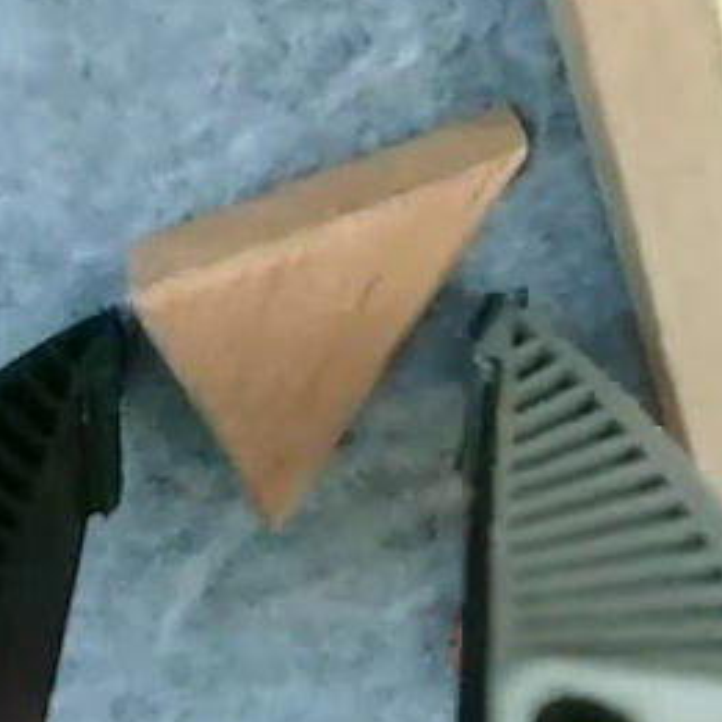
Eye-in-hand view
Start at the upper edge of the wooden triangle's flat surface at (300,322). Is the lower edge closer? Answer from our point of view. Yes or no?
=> No
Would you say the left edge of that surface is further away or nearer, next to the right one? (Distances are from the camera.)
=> Nearer
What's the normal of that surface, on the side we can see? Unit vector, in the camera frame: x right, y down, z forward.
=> [0.21, 0.68, -0.70]
